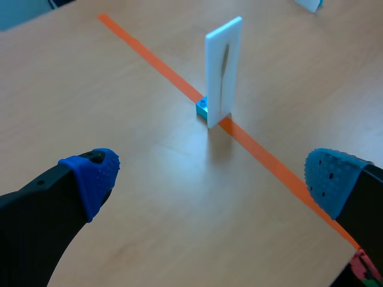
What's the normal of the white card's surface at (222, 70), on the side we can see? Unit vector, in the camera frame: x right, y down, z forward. x=0.68, y=0.58, z=-0.45
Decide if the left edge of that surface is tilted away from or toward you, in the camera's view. Toward.
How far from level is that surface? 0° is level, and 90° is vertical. 86°.
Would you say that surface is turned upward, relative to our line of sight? No.
